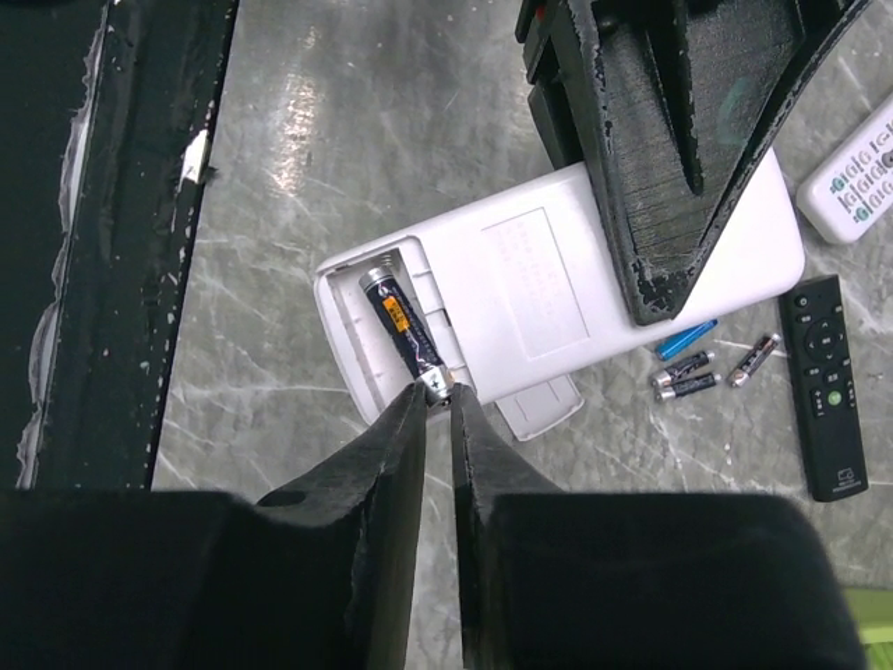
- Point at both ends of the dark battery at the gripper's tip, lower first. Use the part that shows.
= [448, 401] and [370, 270]
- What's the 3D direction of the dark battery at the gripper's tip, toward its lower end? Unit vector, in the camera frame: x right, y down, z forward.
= x=0.51, y=0.86, z=-0.06
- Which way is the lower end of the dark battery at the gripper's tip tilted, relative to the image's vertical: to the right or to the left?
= right
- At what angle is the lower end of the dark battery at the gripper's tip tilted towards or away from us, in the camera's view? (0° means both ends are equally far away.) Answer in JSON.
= {"direction": "towards", "degrees": 5}
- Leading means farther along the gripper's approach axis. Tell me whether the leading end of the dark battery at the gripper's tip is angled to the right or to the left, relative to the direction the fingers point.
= left
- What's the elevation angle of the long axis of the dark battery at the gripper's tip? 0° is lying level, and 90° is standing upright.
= 12 degrees
